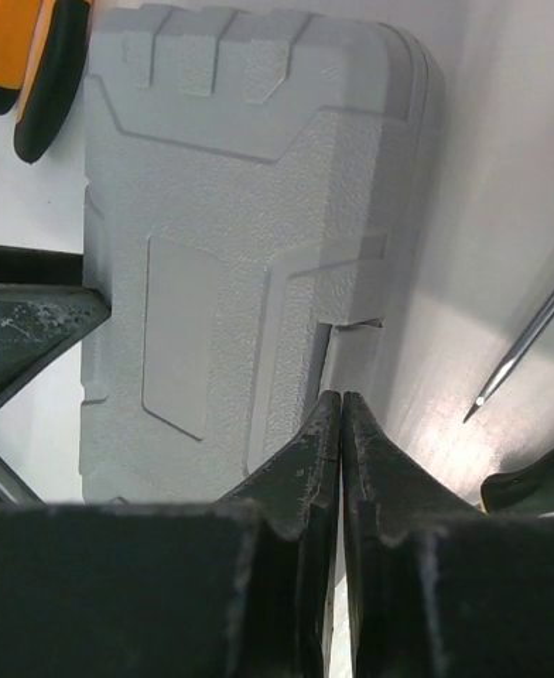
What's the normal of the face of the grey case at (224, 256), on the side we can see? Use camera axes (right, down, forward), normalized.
(-0.62, 0.19, -0.76)
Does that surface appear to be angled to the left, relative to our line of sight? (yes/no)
yes
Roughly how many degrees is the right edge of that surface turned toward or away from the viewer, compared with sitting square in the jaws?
32 degrees toward
